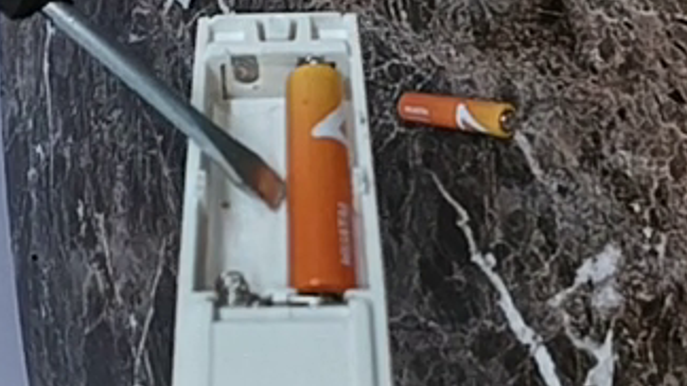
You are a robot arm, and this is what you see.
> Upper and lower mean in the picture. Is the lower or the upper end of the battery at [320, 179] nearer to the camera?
the lower end
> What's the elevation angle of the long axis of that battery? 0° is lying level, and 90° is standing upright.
17°
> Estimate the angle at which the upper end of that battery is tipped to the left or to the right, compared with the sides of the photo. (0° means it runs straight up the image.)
1° to the left
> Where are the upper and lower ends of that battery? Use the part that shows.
[318, 62] and [320, 296]
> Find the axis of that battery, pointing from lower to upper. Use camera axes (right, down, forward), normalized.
x=-0.02, y=-0.84, z=0.54
